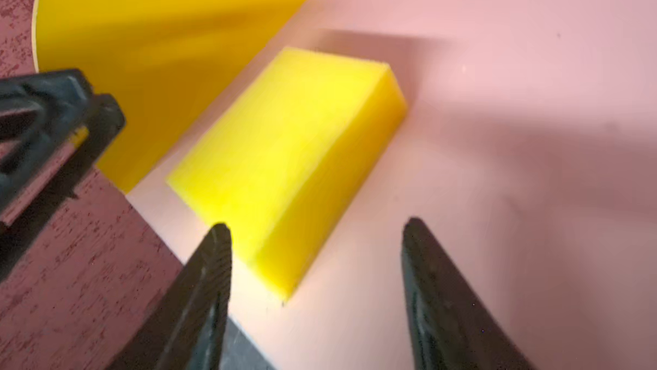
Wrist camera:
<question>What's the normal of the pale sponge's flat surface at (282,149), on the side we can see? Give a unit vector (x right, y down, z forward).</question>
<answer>[-0.41, -0.53, -0.74]</answer>
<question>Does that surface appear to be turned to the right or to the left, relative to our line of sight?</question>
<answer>Left</answer>
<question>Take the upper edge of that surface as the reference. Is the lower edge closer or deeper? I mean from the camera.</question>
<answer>Closer</answer>
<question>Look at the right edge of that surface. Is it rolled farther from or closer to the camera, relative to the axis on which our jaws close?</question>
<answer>Closer</answer>
